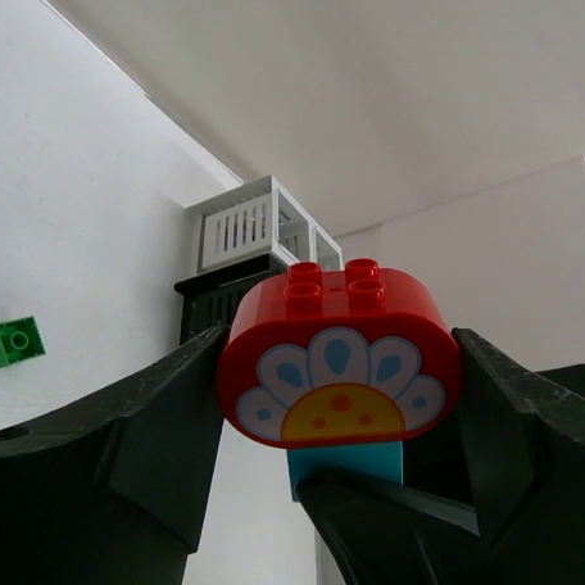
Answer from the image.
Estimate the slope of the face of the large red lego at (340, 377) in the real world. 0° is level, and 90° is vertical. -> 75 degrees.
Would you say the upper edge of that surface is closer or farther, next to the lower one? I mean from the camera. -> Closer.
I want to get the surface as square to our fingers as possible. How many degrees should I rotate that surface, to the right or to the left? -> Turn it 4 degrees to the left.
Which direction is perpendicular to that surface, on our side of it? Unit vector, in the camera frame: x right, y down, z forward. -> x=-0.06, y=0.38, z=-0.92
